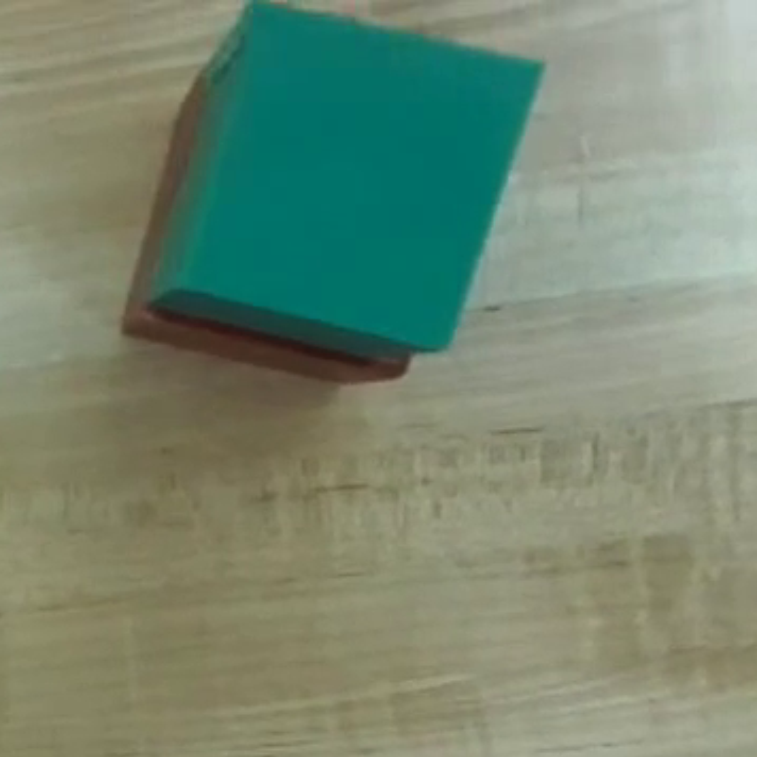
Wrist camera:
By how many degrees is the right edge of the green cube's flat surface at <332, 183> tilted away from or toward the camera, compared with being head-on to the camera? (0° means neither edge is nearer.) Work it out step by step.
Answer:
Normal (right, down, forward): [0.15, 0.08, -0.99]
Result: 7° away from the camera
